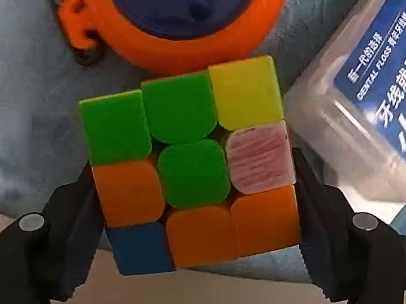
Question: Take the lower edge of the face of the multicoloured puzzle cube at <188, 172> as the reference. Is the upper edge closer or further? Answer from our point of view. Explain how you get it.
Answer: Normal (right, down, forward): [-0.02, 0.20, -0.98]
Result: Closer

